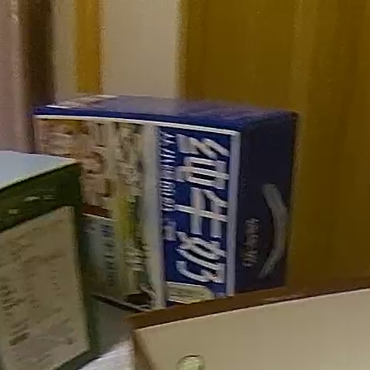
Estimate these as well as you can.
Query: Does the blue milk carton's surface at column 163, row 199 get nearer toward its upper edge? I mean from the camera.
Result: yep
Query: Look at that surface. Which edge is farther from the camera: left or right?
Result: left
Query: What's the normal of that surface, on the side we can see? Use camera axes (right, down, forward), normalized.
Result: [-0.64, 0.23, -0.73]
